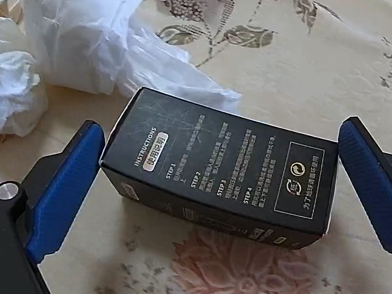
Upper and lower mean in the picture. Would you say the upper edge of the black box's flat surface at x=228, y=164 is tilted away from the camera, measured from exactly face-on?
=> Yes
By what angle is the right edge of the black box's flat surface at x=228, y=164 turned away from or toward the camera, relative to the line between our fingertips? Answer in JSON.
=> {"direction": "away", "degrees": 4}
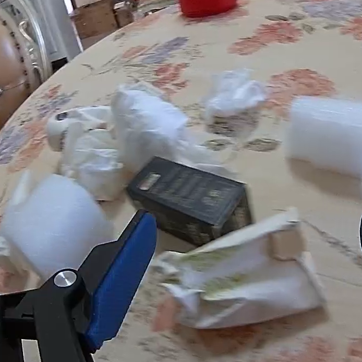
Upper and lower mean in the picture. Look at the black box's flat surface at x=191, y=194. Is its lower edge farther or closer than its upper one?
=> Closer
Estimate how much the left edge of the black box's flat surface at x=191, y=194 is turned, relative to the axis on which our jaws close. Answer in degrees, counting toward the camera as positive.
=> -7
